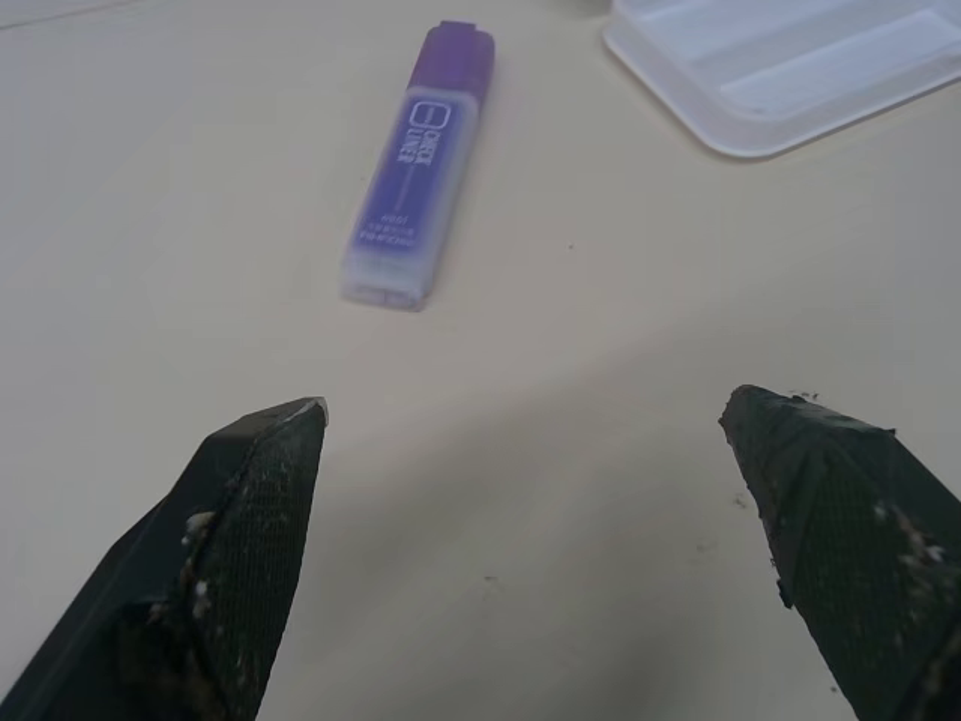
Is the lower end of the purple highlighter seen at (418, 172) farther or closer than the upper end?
Closer
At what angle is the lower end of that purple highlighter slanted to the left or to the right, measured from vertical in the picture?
Left by 17 degrees
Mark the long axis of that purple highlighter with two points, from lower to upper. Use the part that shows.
(378, 307) and (464, 21)
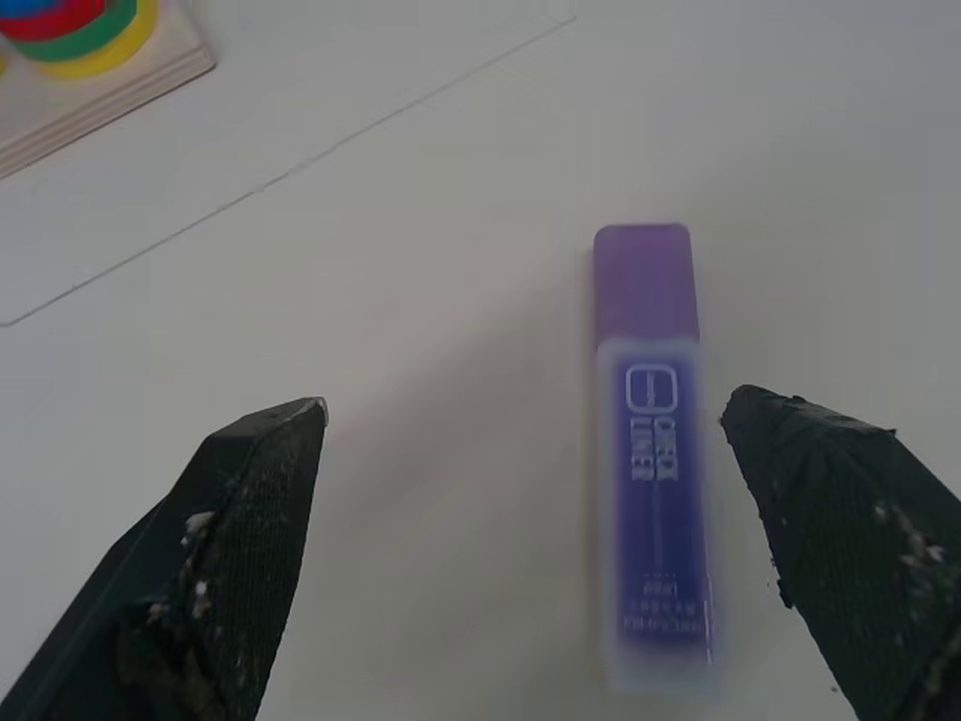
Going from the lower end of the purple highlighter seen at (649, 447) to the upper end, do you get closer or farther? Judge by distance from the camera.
Farther
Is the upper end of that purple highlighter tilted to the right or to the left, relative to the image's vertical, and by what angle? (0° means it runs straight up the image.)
Left by 2 degrees
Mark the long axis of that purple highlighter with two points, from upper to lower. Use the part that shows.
(640, 224) and (658, 693)
